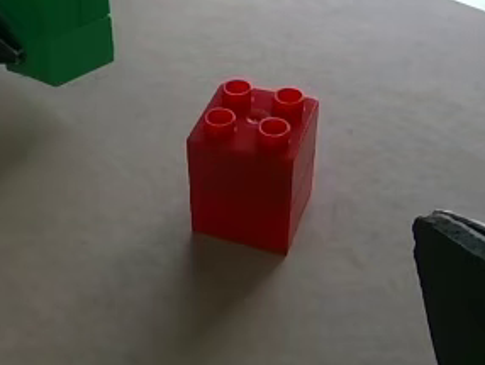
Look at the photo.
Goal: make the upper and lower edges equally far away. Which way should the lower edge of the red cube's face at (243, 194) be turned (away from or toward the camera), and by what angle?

turn it toward the camera by 45°

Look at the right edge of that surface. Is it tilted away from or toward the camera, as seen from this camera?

toward

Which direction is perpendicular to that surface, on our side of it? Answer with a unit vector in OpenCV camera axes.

x=-0.33, y=0.66, z=-0.68

